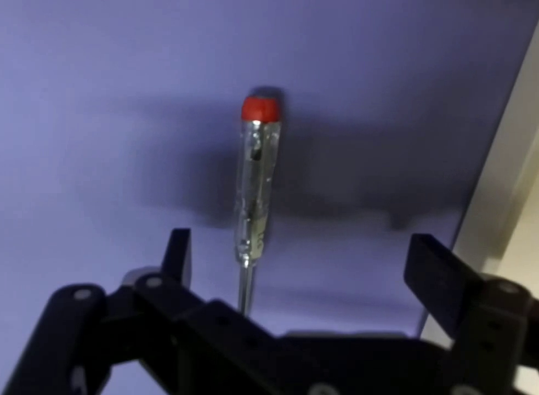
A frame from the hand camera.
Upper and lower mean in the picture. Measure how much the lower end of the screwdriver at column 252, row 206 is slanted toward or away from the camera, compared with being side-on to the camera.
31° away from the camera

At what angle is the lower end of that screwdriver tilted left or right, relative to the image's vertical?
5° left

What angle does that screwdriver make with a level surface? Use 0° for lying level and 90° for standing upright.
9°

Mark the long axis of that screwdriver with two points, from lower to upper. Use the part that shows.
column 242, row 315 and column 263, row 97

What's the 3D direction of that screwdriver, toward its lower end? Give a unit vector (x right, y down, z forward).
x=-0.10, y=0.88, z=0.46

